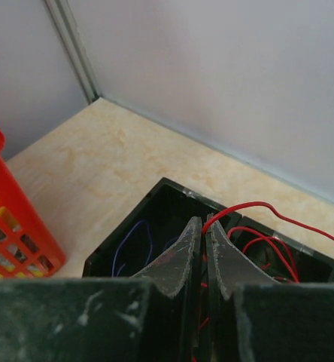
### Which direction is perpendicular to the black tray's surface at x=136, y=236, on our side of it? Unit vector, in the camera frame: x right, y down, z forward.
x=0.76, y=0.35, z=-0.54

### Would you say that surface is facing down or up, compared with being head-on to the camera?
Down.

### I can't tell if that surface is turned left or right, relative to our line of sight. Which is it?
Right.

